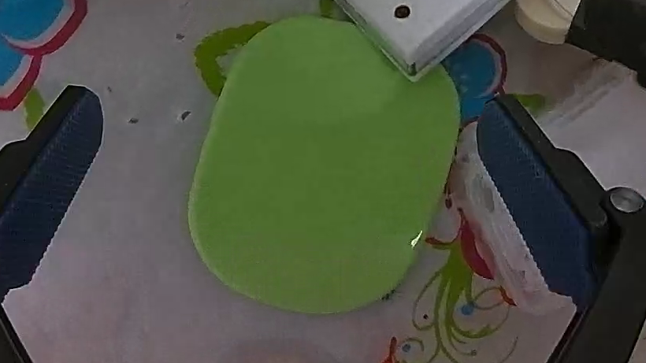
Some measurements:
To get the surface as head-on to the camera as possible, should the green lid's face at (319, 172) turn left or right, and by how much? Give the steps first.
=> Normal (right, down, forward): (0.06, 0.17, -0.98)
Result: turn it left by 3°
